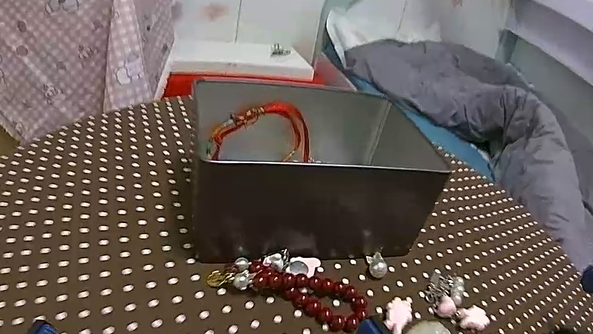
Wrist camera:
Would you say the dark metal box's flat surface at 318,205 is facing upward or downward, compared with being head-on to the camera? Downward
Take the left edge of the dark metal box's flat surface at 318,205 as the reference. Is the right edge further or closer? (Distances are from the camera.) Further
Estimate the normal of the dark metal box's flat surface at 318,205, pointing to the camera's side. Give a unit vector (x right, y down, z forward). [0.23, 0.58, -0.78]
